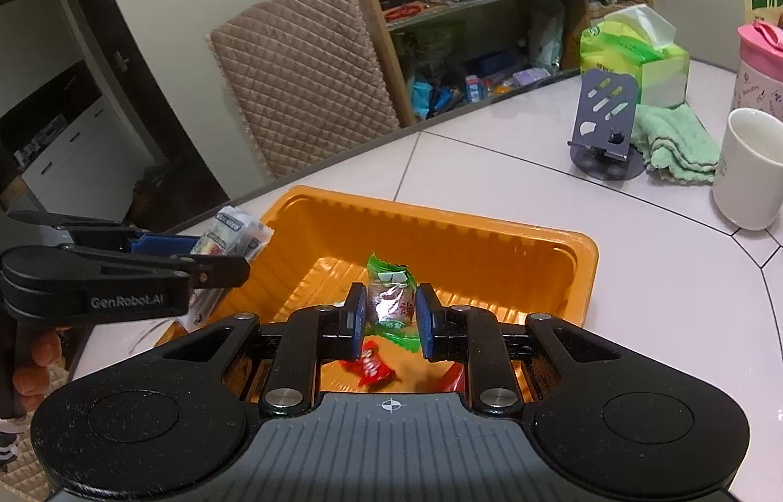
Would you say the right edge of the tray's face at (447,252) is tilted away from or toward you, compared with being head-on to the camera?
Toward

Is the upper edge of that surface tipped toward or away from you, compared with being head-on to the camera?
Toward

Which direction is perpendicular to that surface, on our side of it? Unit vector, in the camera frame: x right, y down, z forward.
[-0.55, 0.57, -0.62]

